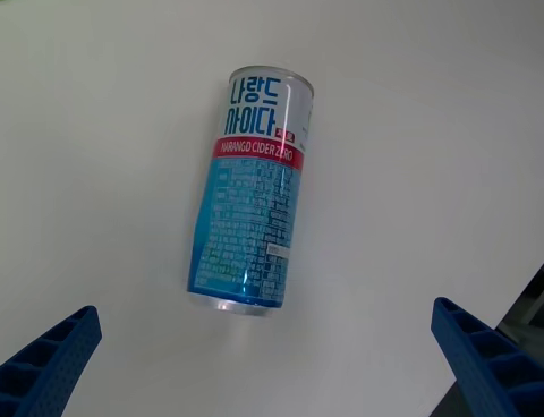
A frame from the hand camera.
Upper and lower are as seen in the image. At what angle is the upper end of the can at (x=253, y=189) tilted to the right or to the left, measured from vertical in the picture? 11 deg right
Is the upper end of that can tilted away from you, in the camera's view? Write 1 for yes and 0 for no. 1
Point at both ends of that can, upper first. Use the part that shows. (x=276, y=67) and (x=230, y=311)
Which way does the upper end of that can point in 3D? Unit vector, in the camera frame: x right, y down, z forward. (0.17, -0.97, 0.14)
